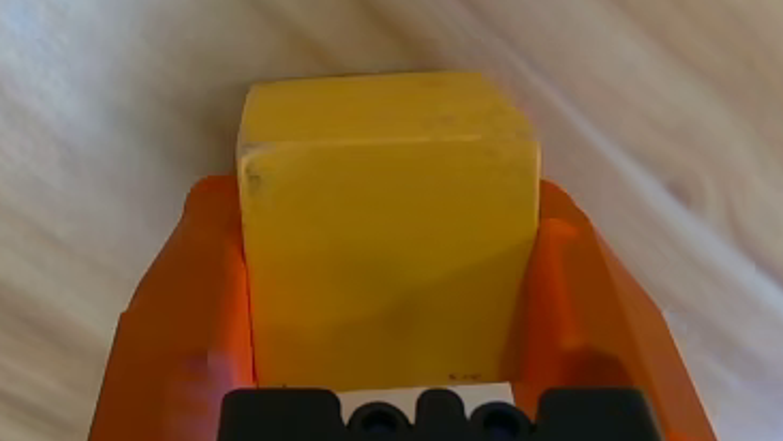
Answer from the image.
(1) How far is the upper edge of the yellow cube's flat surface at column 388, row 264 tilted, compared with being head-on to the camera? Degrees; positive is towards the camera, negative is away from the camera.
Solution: 30
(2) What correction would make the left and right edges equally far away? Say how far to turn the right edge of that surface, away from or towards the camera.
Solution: Turn it 7° towards the camera
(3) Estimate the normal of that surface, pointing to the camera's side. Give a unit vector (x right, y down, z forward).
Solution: x=0.11, y=0.45, z=-0.89
